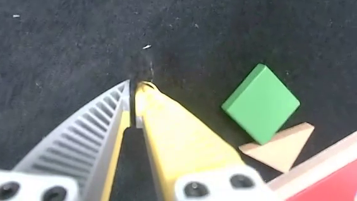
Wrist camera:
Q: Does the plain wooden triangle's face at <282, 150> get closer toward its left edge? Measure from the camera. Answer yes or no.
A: yes
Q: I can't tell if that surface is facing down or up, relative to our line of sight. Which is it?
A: down
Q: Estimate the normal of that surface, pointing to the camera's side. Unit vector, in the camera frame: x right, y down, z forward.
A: x=0.25, y=0.26, z=-0.93
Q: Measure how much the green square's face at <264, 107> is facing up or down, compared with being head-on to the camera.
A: 21° down
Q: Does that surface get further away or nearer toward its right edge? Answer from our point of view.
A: further away
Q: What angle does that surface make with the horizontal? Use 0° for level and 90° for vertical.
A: 1°
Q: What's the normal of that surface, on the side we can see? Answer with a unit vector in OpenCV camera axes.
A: x=0.29, y=0.31, z=-0.91
